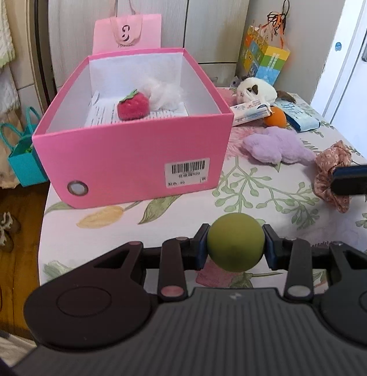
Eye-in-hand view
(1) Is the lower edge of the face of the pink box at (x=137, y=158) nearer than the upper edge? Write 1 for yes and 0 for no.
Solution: 0
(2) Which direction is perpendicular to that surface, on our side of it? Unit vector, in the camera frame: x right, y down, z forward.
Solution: [0.20, 0.74, -0.64]
